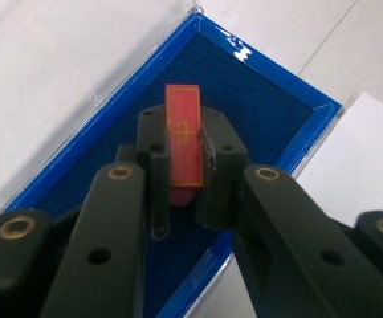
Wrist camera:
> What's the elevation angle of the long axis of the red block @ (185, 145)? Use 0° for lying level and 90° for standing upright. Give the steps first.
Ends: lower (188, 204); upper (181, 84)
Axis, upper to lower (right, down, forward): [0.06, 0.97, -0.23]
Up: [0.05, -0.26, -0.96]
Result: 2 degrees
